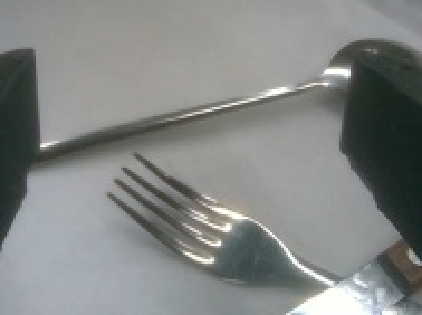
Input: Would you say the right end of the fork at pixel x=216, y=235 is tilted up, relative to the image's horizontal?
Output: no
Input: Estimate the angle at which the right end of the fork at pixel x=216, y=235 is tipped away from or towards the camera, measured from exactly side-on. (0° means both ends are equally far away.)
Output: towards by 12 degrees
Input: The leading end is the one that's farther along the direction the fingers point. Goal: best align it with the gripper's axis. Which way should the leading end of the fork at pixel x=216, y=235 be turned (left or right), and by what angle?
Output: turn it right by 58 degrees
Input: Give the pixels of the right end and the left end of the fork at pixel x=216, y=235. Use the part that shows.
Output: x=332, y=295 and x=114, y=181
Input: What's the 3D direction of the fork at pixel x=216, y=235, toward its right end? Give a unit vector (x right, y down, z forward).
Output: [0.88, 0.38, -0.27]
